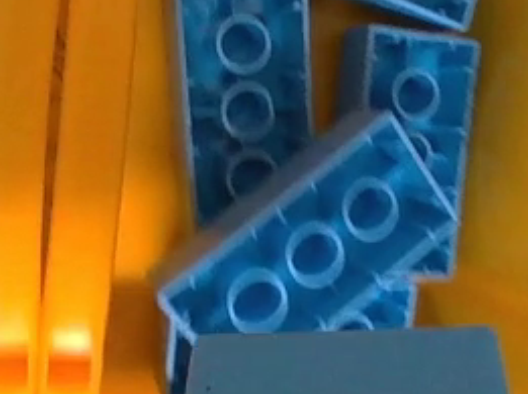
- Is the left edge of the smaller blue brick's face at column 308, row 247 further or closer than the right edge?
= Closer
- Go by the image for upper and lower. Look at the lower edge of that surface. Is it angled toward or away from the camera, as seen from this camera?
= Away
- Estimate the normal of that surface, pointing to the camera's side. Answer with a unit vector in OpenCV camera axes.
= [0.29, 0.16, -0.94]
